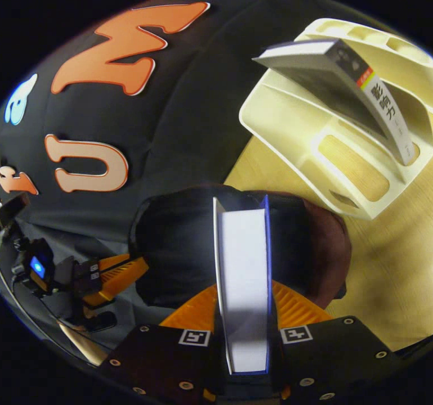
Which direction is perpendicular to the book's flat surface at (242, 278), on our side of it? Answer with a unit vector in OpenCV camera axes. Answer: (-0.23, -0.28, -0.93)
